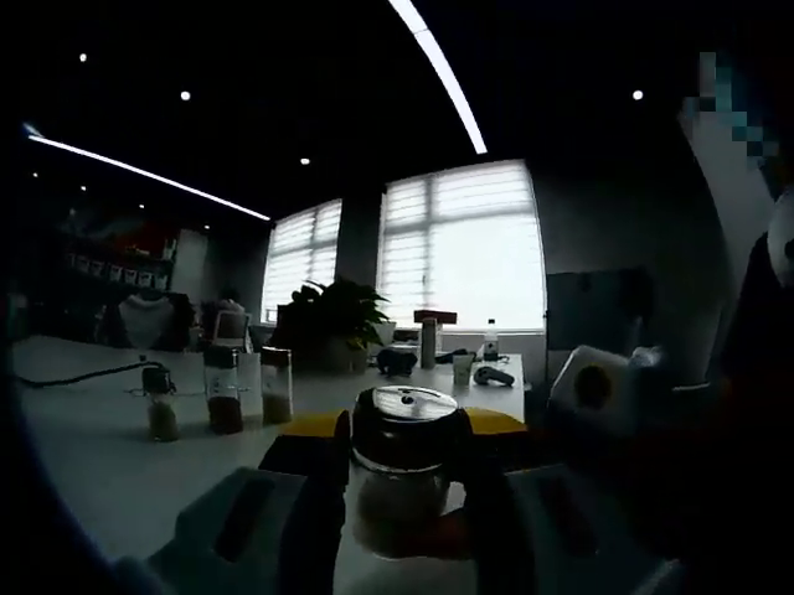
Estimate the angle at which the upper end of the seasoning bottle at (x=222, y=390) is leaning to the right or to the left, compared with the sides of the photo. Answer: To the left by 5°.
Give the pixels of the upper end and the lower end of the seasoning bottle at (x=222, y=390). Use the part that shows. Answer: (x=220, y=347) and (x=228, y=434)
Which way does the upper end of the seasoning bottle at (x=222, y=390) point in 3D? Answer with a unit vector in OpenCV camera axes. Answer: [0.01, -0.99, 0.12]
